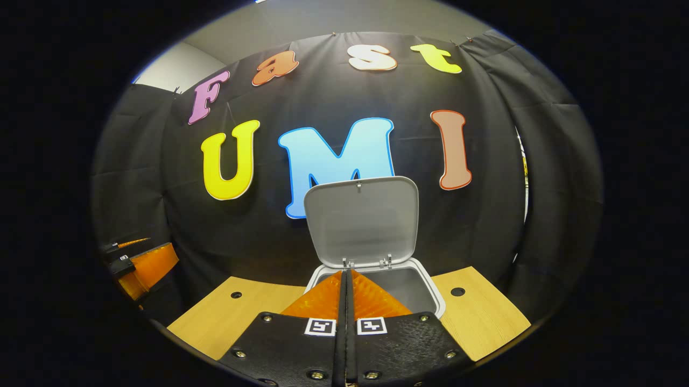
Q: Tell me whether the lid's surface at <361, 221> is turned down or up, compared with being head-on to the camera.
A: Down.
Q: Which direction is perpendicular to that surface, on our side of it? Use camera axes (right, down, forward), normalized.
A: (-0.05, 0.26, -0.96)
